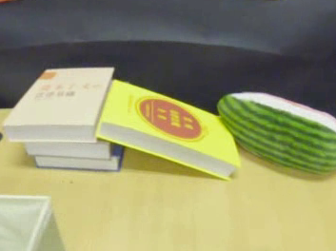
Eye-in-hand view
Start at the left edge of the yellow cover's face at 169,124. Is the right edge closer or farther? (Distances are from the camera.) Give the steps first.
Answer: Normal (right, down, forward): x=0.42, y=-0.76, z=-0.50
Result: farther
